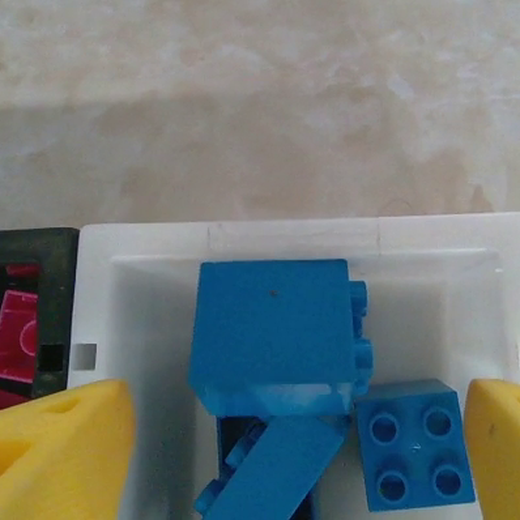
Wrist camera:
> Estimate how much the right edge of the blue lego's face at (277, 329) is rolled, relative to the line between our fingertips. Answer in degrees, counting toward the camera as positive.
-1
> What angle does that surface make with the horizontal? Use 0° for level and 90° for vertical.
11°
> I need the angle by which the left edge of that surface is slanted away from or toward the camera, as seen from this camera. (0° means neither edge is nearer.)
1° away
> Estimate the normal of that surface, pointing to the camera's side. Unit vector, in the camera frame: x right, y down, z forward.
(-0.05, -0.26, -0.97)
